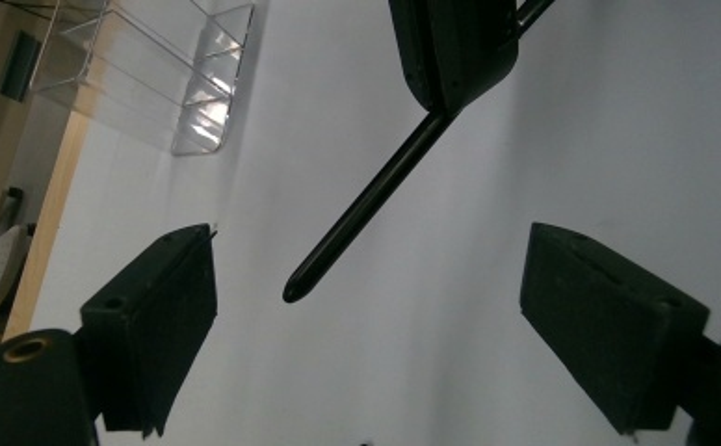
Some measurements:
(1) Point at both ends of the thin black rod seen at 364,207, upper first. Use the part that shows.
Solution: 447,110 and 285,300
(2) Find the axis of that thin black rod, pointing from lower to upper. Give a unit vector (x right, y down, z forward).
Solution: [0.63, -0.75, 0.17]
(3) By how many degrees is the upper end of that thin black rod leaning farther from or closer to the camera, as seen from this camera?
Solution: farther by 13 degrees
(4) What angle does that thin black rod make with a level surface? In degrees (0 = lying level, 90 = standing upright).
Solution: 14 degrees
